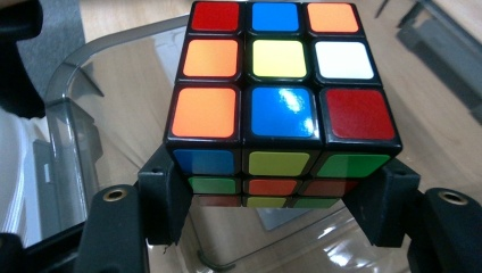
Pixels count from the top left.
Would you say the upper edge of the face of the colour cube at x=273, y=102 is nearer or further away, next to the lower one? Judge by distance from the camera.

further away

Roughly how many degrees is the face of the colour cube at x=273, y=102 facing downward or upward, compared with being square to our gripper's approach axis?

up by 44°

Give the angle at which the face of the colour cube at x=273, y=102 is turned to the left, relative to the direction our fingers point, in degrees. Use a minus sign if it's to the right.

3

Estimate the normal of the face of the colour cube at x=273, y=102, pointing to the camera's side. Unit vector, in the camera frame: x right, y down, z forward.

(-0.03, -0.44, -0.90)

